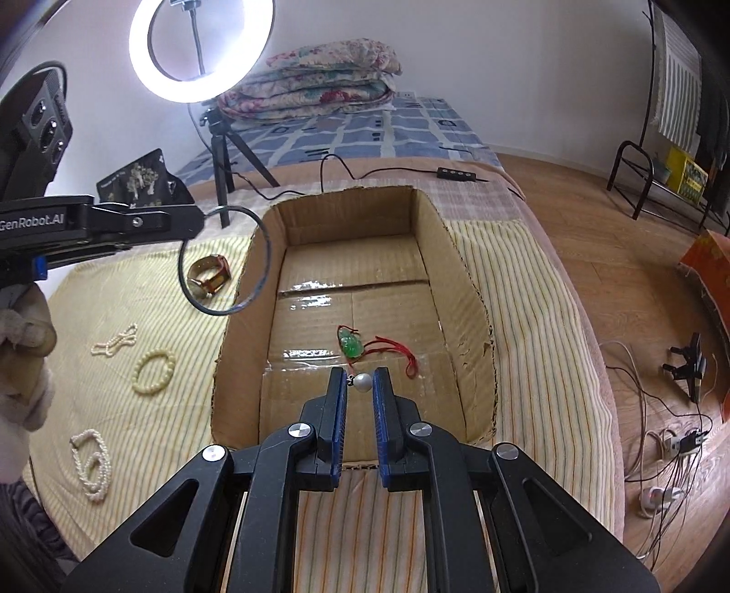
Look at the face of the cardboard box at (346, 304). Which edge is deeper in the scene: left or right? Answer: left
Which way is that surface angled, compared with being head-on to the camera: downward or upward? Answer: up
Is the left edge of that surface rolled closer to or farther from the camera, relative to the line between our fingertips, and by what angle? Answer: 7° farther
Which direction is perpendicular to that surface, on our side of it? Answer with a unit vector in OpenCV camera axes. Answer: x=-0.09, y=-0.65, z=-0.75
